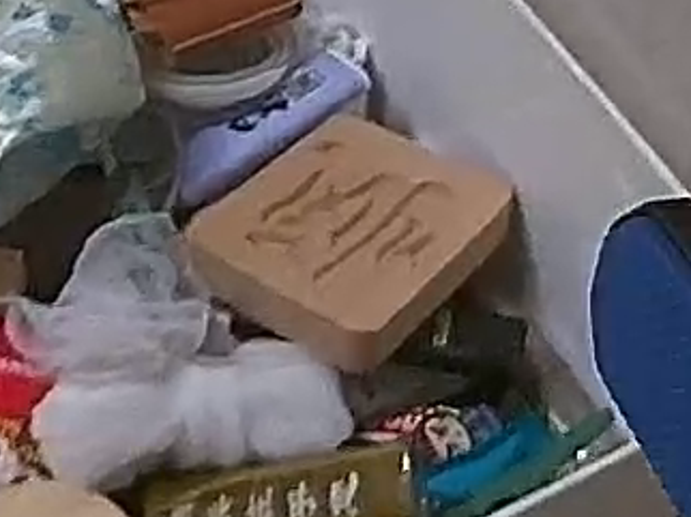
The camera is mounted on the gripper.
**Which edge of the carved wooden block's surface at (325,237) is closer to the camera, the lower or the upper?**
lower

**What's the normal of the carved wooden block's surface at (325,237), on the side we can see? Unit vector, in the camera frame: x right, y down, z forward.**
[0.07, -0.74, -0.67]

